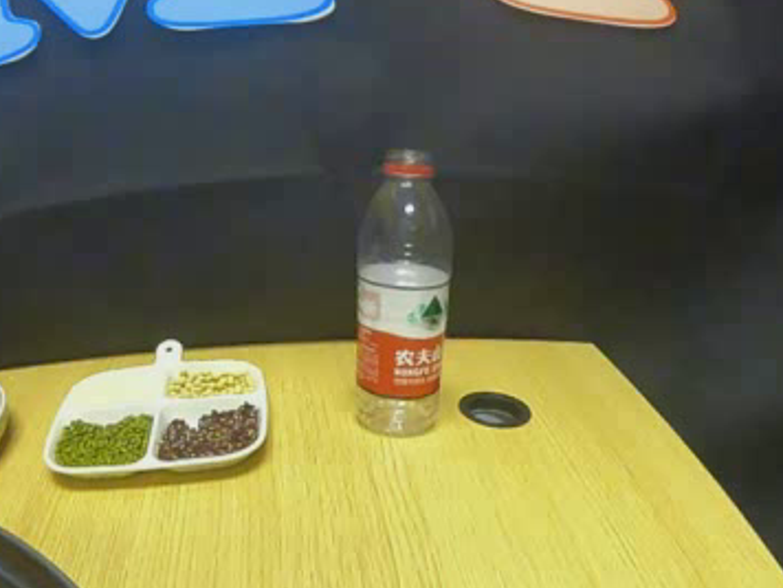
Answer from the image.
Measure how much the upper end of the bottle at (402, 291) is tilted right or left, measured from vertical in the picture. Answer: 3 deg right
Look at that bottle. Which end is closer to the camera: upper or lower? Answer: the upper end
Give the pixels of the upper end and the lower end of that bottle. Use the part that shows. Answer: (406, 150) and (393, 433)
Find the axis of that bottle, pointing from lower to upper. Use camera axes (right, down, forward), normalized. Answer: [0.05, -0.99, -0.14]
